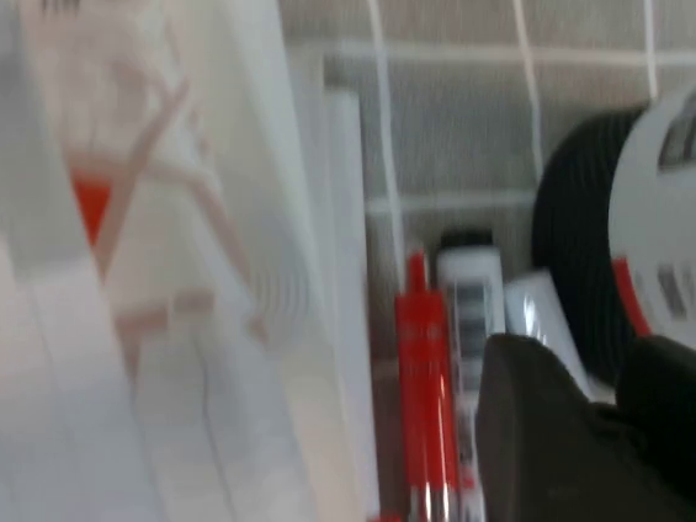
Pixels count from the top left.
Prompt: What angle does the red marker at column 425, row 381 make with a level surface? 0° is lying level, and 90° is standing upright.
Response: 4°

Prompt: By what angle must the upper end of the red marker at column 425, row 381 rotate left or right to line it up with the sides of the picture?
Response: Turn it right by 4°

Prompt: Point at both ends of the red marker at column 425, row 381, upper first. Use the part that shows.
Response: column 415, row 251 and column 436, row 521

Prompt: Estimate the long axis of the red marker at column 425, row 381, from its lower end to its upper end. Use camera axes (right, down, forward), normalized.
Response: (-0.05, -0.98, 0.18)

